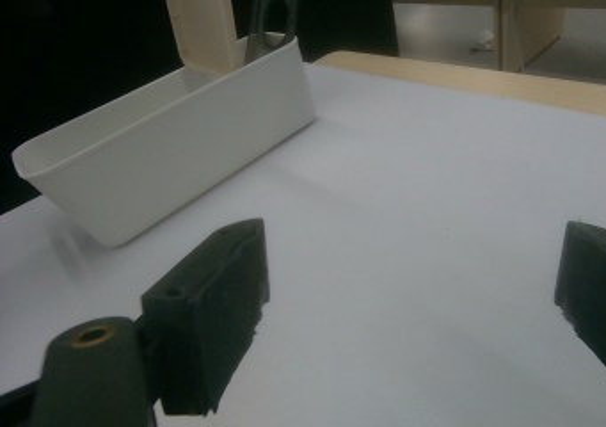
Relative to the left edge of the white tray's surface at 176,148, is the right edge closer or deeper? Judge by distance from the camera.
Deeper

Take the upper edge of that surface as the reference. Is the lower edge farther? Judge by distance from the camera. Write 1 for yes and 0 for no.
1

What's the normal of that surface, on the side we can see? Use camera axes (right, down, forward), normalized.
[0.57, 0.38, -0.73]

